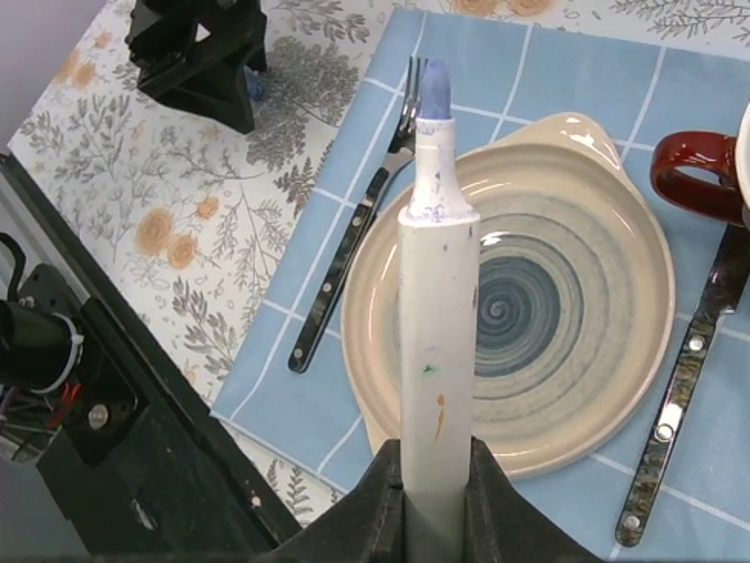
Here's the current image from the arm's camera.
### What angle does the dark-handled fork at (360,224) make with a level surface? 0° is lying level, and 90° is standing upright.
2 deg

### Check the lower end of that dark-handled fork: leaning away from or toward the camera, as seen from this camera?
toward the camera

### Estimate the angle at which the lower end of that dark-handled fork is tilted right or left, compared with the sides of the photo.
25 deg left

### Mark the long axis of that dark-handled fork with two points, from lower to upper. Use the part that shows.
(292,370) and (435,67)

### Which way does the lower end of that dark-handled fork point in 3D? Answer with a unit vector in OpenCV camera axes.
[-0.42, 0.89, -0.15]

